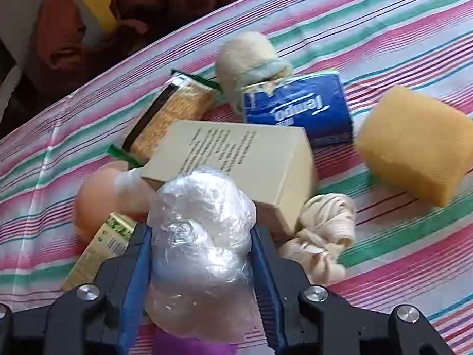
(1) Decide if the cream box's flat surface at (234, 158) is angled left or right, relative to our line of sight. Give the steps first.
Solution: Normal (right, down, forward): (-0.36, -0.54, -0.76)
Result: left
